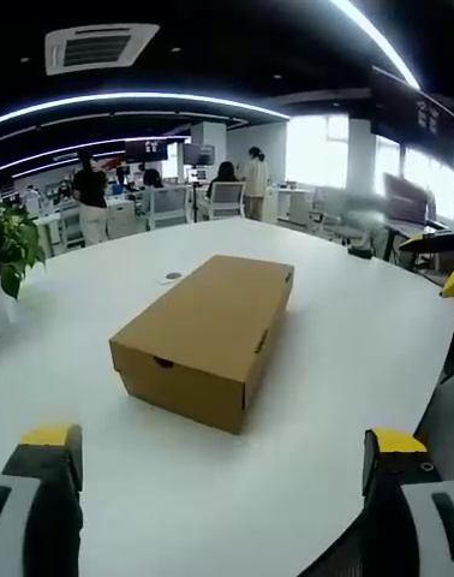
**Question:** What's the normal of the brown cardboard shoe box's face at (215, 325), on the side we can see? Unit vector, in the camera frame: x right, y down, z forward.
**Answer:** (0.00, -0.90, -0.44)

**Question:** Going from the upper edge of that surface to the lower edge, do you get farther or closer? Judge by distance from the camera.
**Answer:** Closer.

